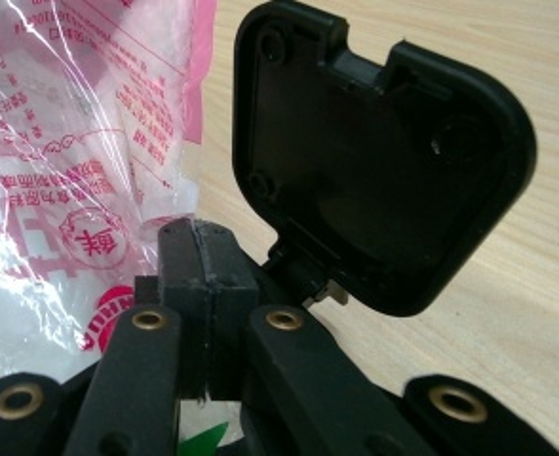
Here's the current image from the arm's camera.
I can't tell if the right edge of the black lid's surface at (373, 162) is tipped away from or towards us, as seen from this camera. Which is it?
towards

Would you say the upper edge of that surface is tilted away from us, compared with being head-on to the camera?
no

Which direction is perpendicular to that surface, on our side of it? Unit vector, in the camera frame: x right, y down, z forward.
(-0.73, 0.49, -0.47)

